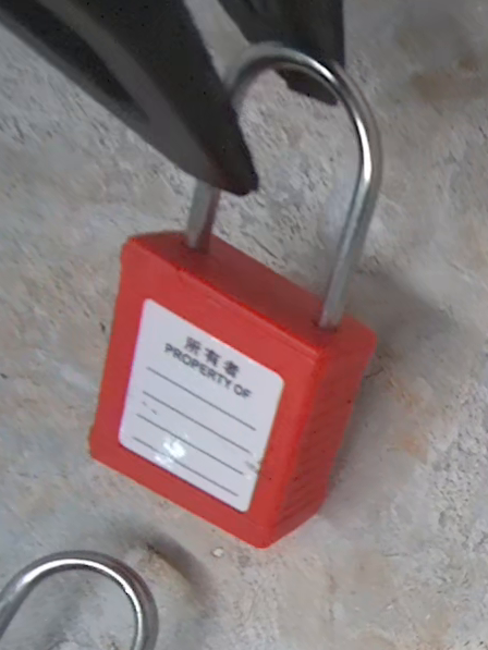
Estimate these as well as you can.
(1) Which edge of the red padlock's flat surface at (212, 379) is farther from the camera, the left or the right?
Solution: The left edge
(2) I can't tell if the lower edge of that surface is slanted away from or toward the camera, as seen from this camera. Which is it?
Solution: Away from the camera
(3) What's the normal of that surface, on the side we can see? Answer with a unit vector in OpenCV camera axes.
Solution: x=-0.49, y=0.28, z=-0.82
